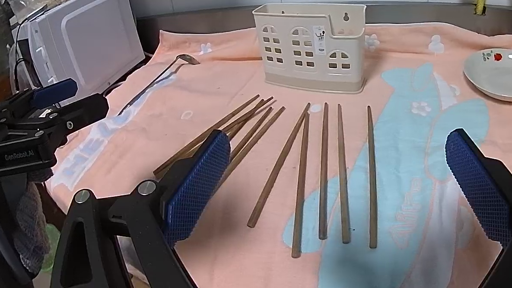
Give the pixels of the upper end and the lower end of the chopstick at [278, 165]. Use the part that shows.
[308, 103] and [249, 227]
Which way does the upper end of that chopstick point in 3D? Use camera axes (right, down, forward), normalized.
x=0.42, y=-0.69, z=0.59
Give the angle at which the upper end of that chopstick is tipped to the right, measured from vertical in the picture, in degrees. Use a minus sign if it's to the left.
26
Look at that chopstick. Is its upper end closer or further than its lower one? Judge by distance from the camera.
Further
